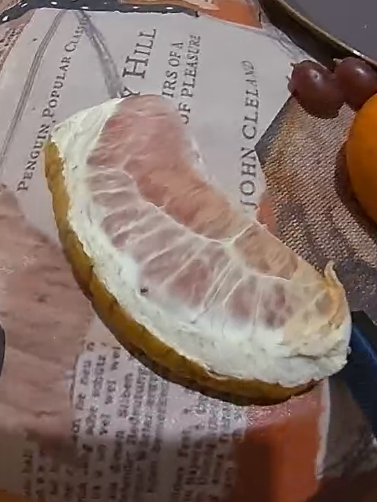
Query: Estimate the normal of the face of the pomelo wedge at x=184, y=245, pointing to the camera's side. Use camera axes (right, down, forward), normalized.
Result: x=0.07, y=-0.50, z=-0.87
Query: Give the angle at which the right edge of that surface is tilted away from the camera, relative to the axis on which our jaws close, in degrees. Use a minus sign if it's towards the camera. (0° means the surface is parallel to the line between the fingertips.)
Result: 1
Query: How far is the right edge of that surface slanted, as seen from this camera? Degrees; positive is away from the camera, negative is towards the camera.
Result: 4
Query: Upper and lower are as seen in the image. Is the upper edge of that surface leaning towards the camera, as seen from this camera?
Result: no
